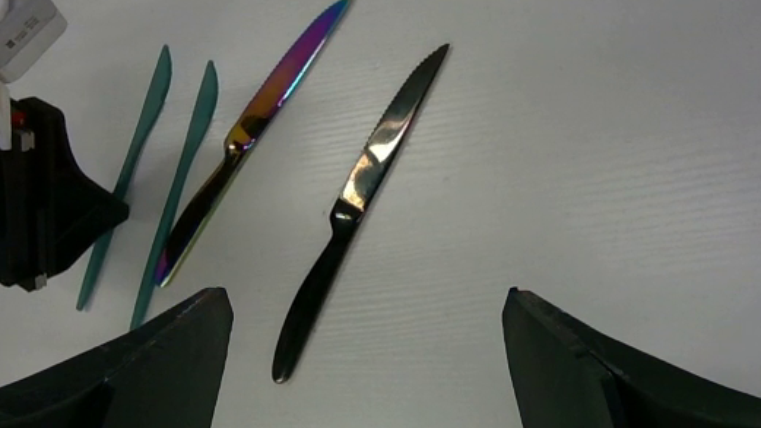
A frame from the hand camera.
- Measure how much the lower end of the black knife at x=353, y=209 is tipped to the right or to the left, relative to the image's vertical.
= 26° left
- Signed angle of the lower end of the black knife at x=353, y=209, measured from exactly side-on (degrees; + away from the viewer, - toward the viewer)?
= 6
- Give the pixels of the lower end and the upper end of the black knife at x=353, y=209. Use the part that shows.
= x=270, y=379 and x=436, y=39
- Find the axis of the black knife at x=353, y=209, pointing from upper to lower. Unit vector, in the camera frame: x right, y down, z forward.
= [-0.44, 0.89, 0.07]
